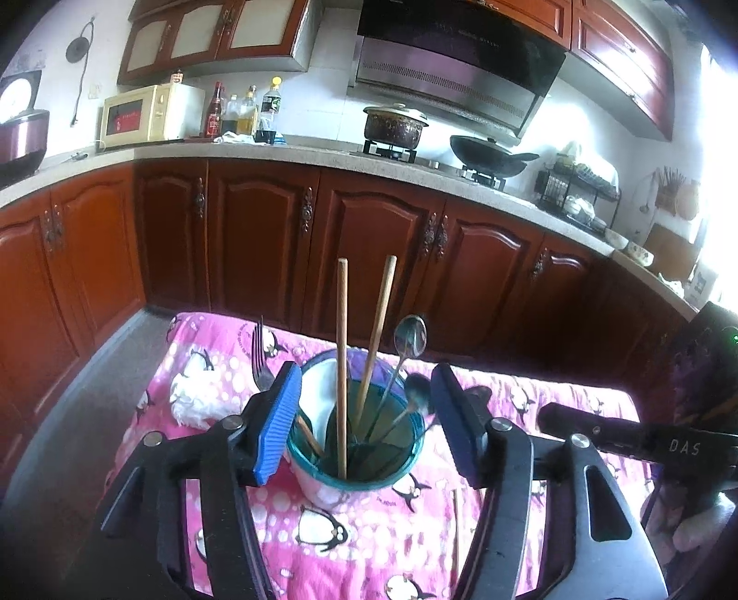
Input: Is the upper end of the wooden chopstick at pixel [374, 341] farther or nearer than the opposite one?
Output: Nearer
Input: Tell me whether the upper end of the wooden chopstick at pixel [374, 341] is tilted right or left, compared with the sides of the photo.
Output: Right
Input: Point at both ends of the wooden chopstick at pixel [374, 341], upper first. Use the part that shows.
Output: [393, 255] and [354, 427]
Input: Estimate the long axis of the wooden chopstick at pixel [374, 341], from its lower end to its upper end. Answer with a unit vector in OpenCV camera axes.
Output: x=0.21, y=-0.97, z=-0.10
